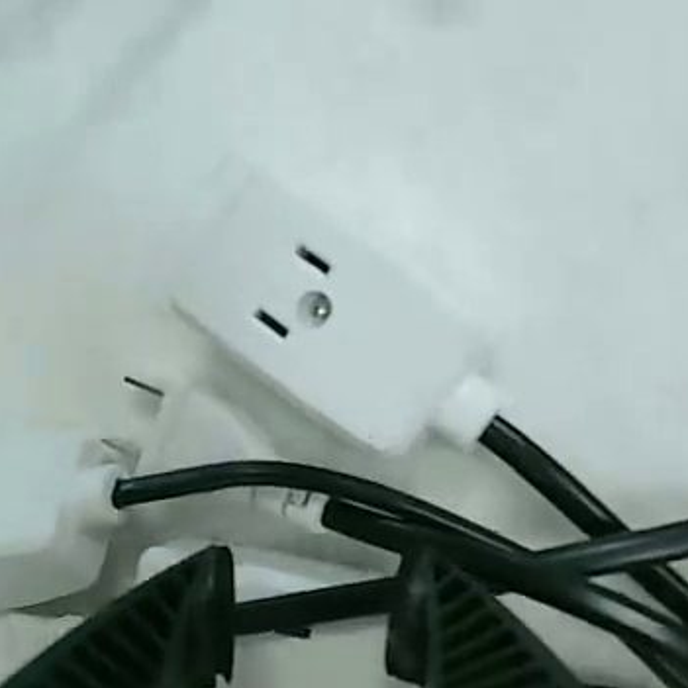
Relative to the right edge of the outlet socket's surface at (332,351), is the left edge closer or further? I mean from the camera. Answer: Further
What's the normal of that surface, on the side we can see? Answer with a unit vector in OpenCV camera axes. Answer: [-0.31, -0.09, -0.95]
